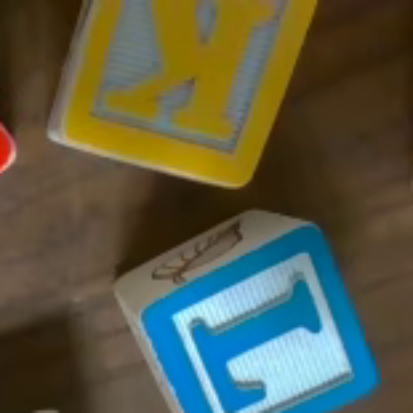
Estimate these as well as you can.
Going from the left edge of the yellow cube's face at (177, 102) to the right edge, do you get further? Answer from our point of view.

yep

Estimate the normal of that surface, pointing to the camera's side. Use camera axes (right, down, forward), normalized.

(0.23, 0.07, -0.97)

